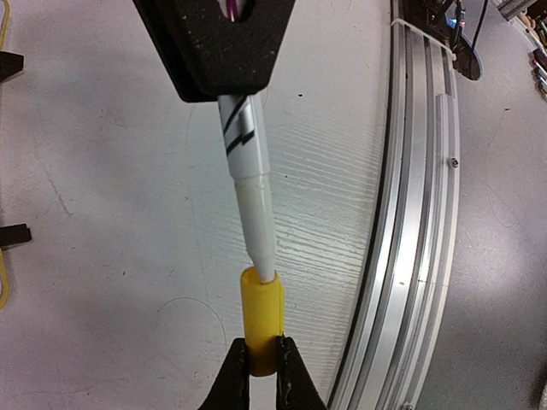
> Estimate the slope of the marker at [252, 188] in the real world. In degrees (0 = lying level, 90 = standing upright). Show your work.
Ends: lower [267, 282]; upper [237, 93]
Axis, upper to lower (right, down, forward): x=0.13, y=0.94, z=0.30
Up: x=0.22, y=-0.15, z=-0.96
Result: 24 degrees
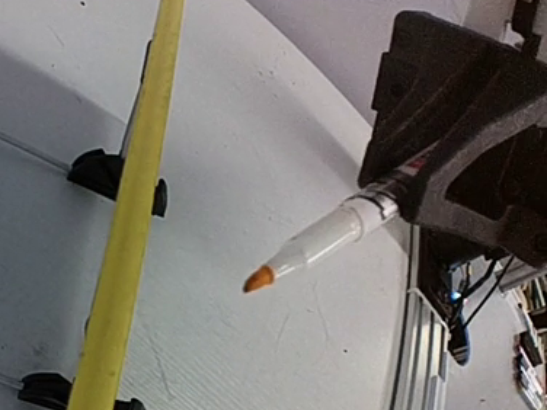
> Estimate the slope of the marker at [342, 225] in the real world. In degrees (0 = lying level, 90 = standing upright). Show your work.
Ends: right [438, 153]; left [244, 293]
Axis, left to right (right, down, forward): x=0.69, y=-0.40, z=0.60
Up: x=0.69, y=-0.46, z=-0.56
Result: 19 degrees
